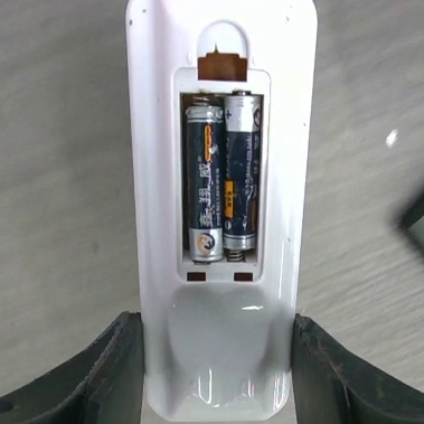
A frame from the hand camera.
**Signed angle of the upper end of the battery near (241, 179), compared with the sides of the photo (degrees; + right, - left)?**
1

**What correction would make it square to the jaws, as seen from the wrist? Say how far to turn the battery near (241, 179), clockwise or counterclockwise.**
0°

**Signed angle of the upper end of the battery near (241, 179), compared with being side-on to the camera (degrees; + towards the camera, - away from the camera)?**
6

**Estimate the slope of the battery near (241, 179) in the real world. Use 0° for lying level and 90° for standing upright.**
3°

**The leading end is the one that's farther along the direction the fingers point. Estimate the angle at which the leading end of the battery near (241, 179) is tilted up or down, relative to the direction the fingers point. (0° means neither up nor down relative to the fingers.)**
58° up

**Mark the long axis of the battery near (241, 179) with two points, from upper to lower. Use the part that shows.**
(243, 92) and (240, 260)

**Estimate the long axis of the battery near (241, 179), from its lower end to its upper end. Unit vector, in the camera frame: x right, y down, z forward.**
[0.00, -0.98, -0.18]

